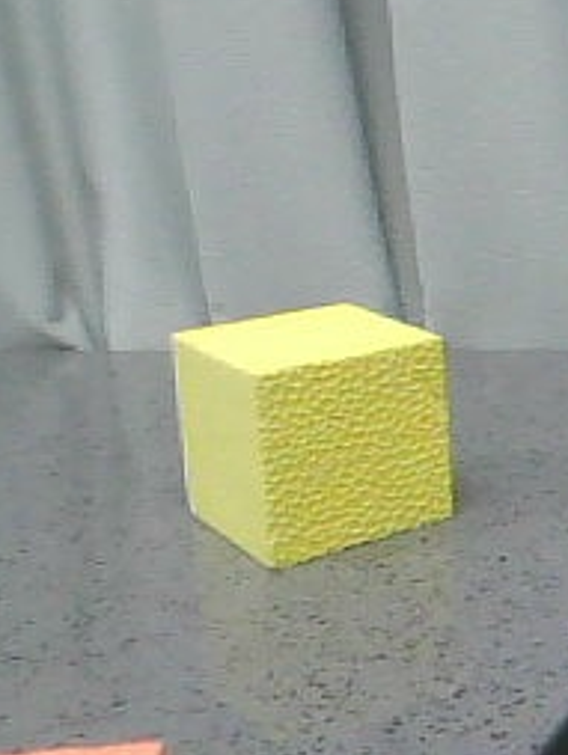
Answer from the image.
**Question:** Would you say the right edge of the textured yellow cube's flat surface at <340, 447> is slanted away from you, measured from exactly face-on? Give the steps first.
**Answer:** Normal (right, down, forward): (0.41, 0.23, -0.88)
Result: yes

